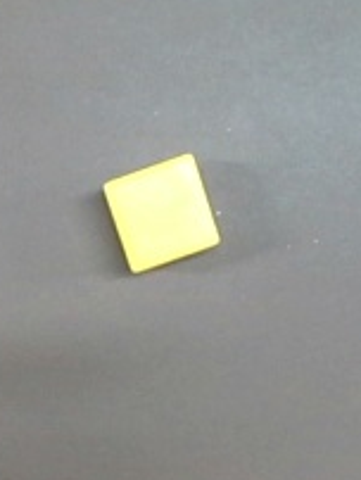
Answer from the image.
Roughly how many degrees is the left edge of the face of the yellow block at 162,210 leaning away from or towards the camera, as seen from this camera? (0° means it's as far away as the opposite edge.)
0 deg
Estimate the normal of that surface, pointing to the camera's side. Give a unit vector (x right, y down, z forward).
x=0.03, y=0.01, z=-1.00
